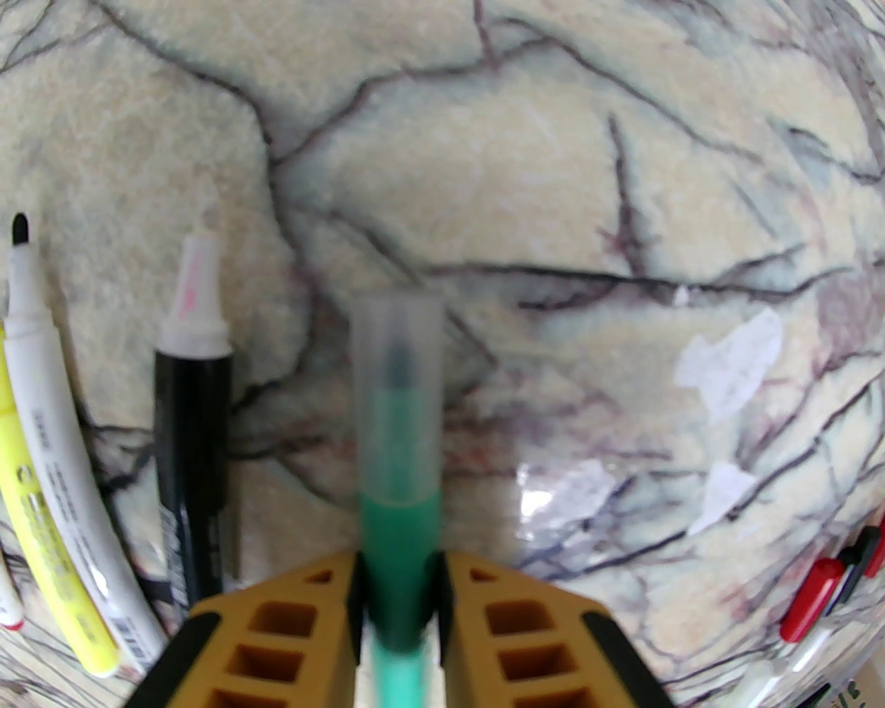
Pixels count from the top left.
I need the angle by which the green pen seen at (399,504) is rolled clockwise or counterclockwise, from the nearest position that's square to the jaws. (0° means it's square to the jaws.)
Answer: 0°
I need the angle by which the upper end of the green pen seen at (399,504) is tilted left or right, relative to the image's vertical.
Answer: right by 1°
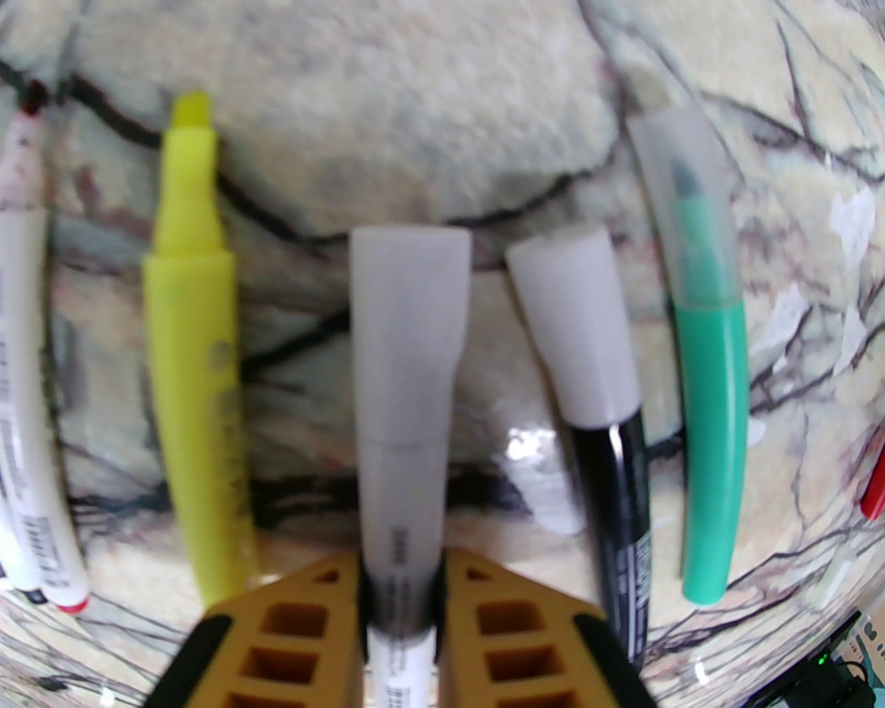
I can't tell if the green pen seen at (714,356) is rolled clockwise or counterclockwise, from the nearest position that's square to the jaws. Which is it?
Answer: counterclockwise
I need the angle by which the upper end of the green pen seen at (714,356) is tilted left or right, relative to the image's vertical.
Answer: left by 4°
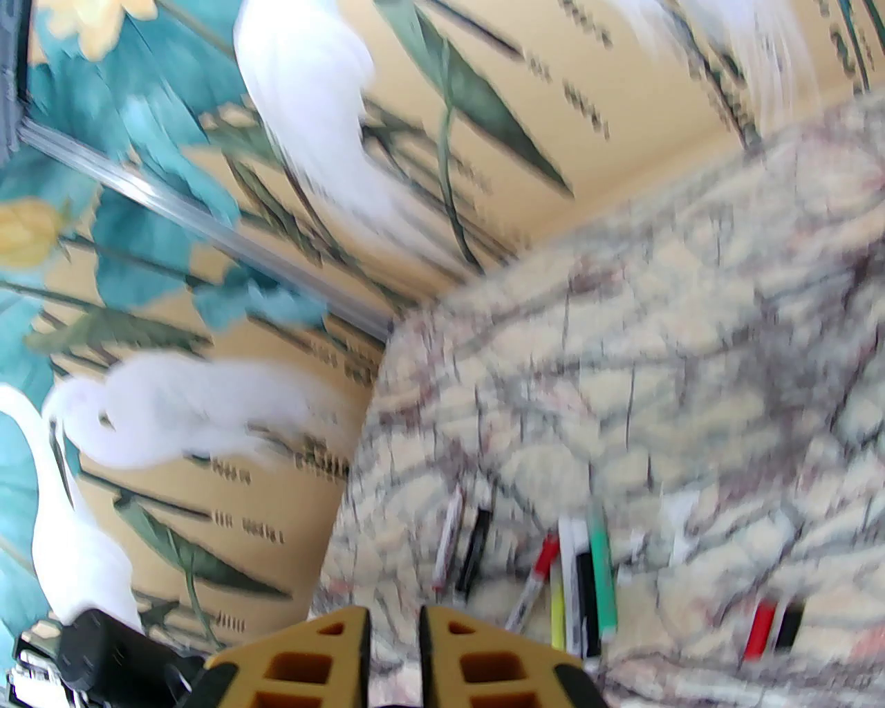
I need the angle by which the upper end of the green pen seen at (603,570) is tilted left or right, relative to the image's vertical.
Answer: left by 7°
